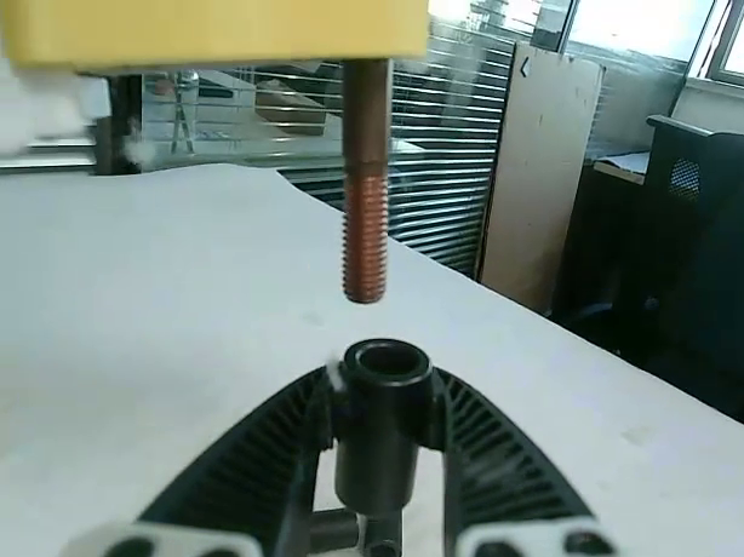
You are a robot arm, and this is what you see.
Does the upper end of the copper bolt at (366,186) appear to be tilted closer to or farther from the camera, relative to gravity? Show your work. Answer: Ends: upper (366,59); lower (366,302)
Axis, lower to upper (right, down, forward): (0.00, -0.97, -0.24)
Up: (0.16, -0.89, -0.42)
Result: farther
